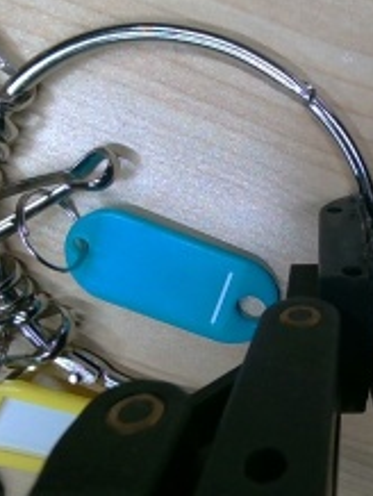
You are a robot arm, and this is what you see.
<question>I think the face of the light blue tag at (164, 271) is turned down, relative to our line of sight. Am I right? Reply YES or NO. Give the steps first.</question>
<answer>Normal (right, down, forward): [-0.32, 0.30, -0.90]
Result: YES</answer>
